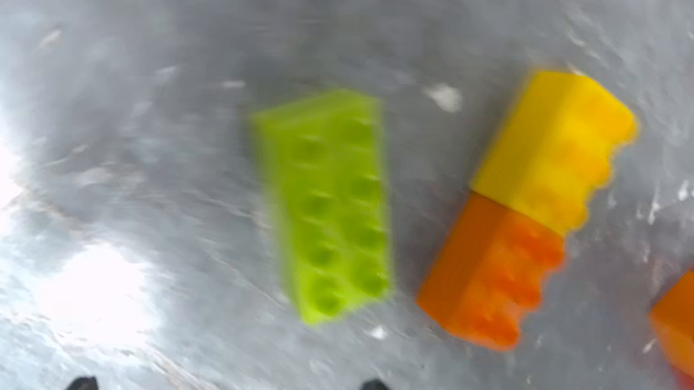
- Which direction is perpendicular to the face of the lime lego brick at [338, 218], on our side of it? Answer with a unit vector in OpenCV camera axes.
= (0.46, 0.35, -0.82)
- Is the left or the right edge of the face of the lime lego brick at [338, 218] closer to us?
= Left
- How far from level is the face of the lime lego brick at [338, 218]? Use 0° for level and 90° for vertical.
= 3°
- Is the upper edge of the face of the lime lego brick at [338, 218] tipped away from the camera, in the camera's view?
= No
